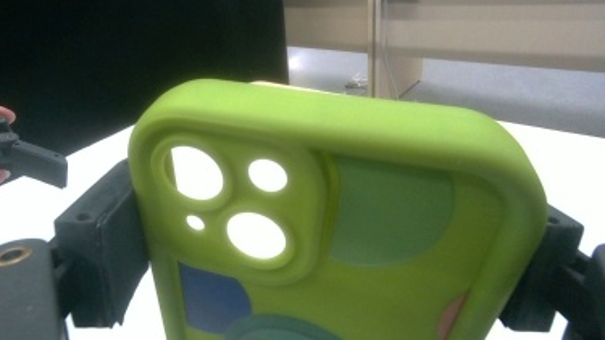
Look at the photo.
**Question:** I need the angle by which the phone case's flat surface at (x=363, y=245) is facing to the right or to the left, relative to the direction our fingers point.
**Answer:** To the left by 14°

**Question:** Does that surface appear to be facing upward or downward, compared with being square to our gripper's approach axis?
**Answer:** Downward

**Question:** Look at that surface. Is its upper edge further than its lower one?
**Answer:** No

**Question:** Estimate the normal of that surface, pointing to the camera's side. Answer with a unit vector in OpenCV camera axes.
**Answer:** [-0.13, 0.49, -0.86]

